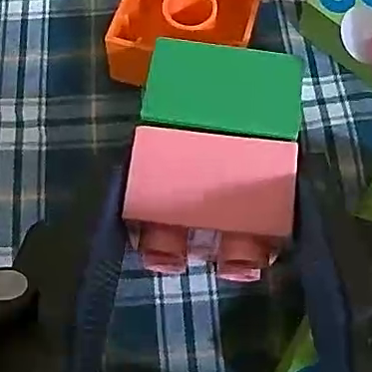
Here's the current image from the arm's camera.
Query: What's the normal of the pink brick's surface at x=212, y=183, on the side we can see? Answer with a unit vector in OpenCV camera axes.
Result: (-0.01, -0.35, -0.94)
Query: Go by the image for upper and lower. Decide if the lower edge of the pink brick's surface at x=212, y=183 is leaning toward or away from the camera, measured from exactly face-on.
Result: toward
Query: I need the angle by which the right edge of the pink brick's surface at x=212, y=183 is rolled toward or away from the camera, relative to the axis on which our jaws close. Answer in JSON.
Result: {"direction": "none", "degrees": 0}
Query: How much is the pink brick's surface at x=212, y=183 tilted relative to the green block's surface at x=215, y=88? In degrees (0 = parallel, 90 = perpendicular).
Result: 3°
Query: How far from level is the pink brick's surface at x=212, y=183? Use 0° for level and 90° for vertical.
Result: 3°
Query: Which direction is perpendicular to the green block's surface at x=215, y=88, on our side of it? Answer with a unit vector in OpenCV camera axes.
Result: (0.01, -0.39, -0.92)
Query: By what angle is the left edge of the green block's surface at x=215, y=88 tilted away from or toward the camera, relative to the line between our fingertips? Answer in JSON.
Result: {"direction": "toward", "degrees": 1}
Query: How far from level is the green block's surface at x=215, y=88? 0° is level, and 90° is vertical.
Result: 5°
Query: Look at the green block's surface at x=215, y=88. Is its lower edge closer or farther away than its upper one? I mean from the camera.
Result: closer
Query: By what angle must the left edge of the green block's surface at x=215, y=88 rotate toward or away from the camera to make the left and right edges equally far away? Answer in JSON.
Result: {"turn": "away", "degrees": 3}
